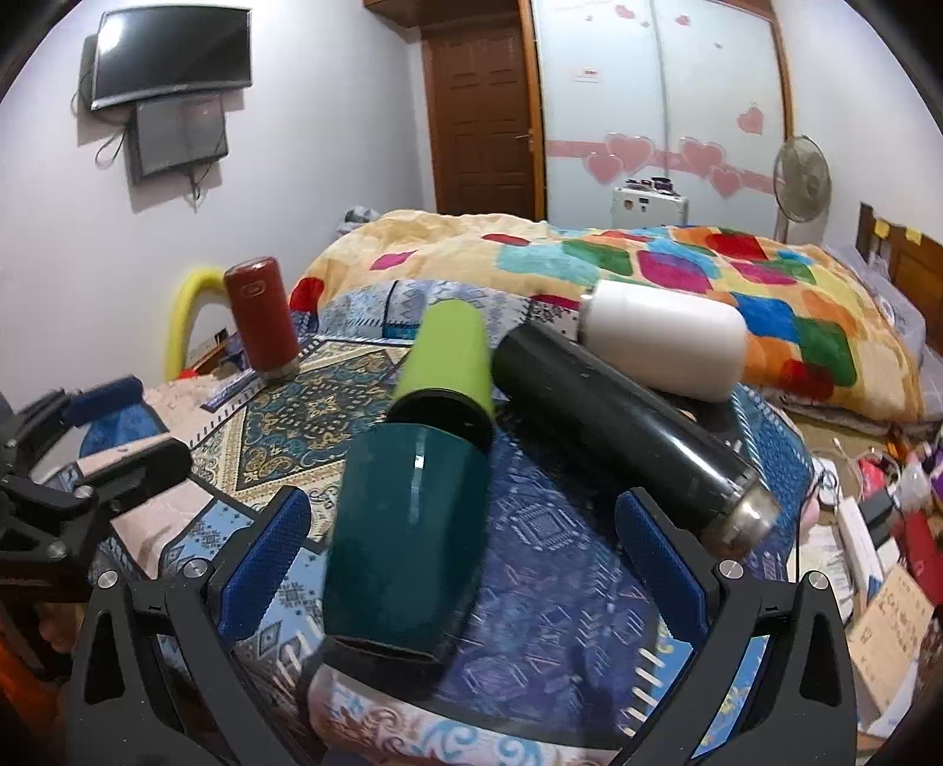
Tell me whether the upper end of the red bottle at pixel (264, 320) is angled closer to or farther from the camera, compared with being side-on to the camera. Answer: closer
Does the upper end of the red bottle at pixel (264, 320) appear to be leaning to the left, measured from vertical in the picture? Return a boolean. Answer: true
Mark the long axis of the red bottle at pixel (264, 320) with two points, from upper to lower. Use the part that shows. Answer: (246, 261) and (284, 379)
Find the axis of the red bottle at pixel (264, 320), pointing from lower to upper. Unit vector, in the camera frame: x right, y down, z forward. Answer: (-0.08, -0.84, -0.54)
